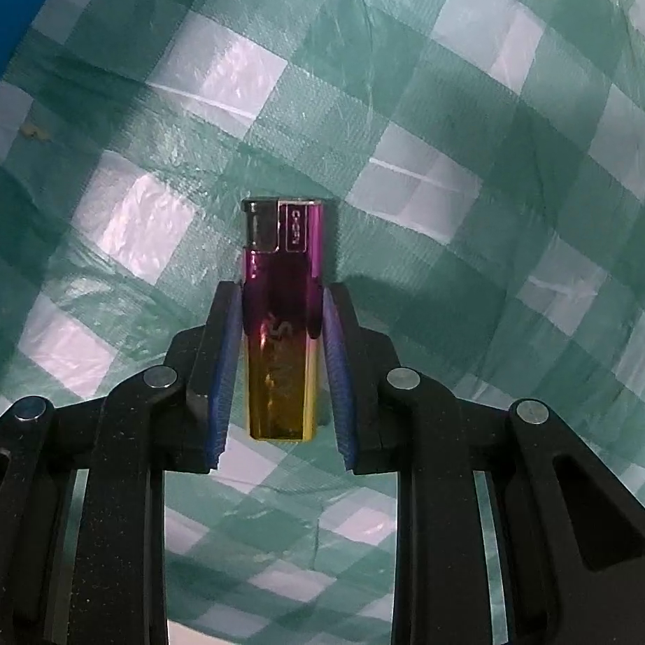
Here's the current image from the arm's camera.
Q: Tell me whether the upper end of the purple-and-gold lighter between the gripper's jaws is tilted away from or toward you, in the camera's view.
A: Toward me
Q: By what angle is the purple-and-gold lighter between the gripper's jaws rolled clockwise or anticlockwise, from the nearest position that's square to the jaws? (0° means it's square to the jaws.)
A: 0°
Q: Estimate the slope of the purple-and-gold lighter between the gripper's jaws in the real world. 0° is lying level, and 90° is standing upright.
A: 8°
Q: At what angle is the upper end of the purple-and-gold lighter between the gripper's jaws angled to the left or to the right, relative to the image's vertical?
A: 0°
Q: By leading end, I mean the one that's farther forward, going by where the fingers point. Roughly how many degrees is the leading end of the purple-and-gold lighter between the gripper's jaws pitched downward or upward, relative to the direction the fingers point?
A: 72° upward
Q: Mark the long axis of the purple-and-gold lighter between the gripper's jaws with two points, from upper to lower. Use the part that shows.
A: (x=281, y=198) and (x=280, y=441)
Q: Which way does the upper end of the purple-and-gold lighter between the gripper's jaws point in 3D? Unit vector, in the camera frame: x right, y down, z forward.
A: [0.01, -0.97, -0.25]
